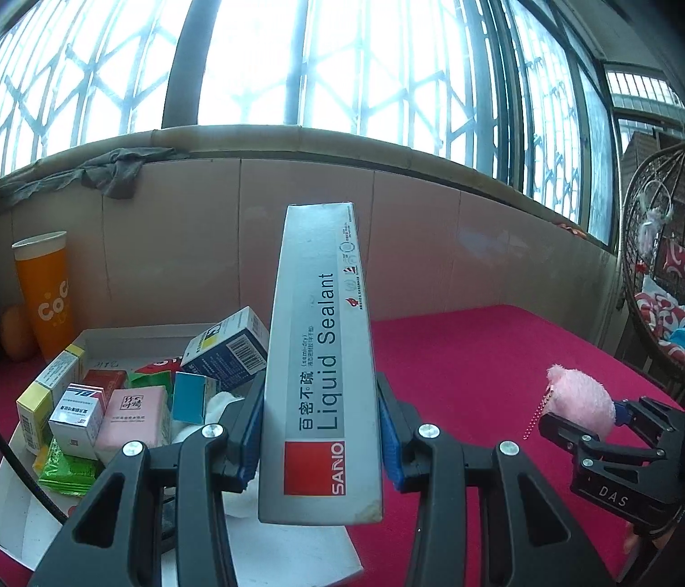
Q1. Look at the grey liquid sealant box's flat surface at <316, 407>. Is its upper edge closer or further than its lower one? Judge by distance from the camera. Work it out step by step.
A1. Normal (right, down, forward): (-0.01, -0.64, -0.77)
Result: Further

